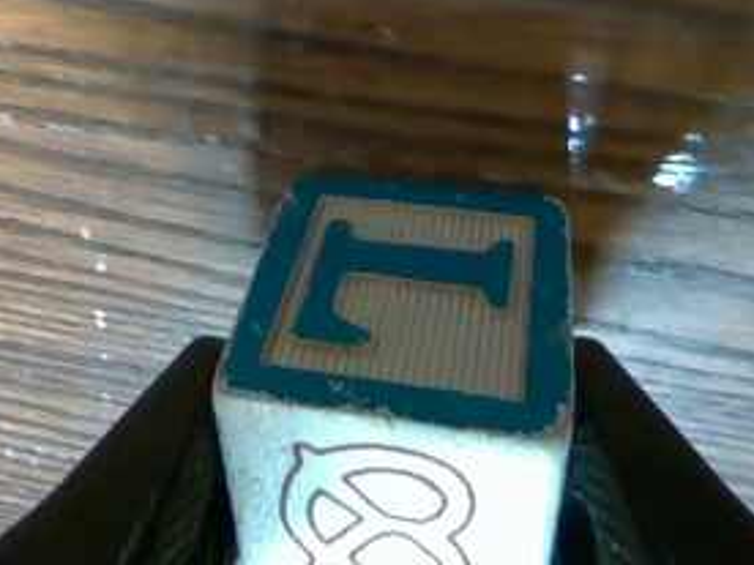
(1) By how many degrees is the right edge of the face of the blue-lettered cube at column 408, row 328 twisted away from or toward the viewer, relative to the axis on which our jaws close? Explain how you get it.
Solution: Normal (right, down, forward): [0.00, -0.69, -0.72]
Line between the fingertips: [1.00, 0.01, 0.01]
Result: Toward by 1 degree.
